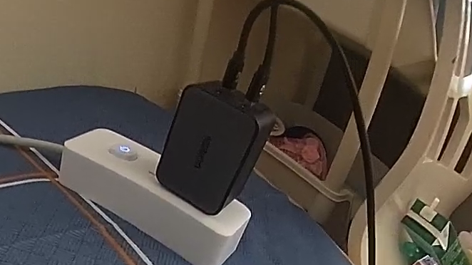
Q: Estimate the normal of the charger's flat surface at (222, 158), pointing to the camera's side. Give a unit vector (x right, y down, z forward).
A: [-0.27, 0.21, -0.94]
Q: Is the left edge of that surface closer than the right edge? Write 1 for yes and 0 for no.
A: 0
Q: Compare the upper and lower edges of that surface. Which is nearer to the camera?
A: upper
